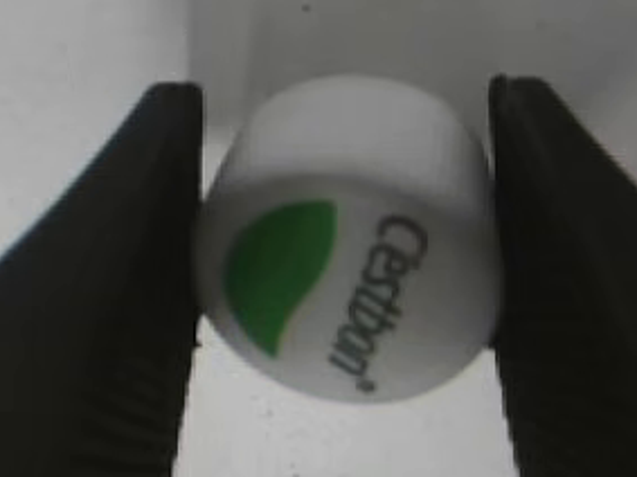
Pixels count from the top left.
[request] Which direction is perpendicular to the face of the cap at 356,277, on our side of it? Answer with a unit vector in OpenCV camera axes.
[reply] x=-0.16, y=0.54, z=-0.82
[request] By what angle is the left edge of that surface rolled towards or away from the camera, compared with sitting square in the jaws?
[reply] 9 degrees away from the camera
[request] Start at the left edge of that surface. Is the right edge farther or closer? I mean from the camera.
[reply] closer
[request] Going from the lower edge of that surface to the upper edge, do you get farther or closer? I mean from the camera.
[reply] closer
